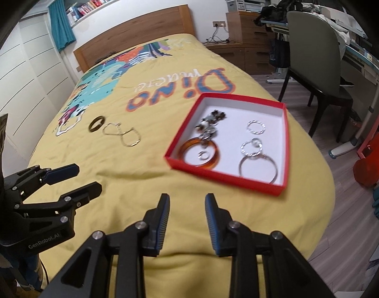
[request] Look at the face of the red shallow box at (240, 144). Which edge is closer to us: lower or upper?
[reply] the lower edge
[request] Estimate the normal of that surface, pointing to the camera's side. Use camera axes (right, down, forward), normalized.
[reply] x=-0.22, y=-0.61, z=-0.76
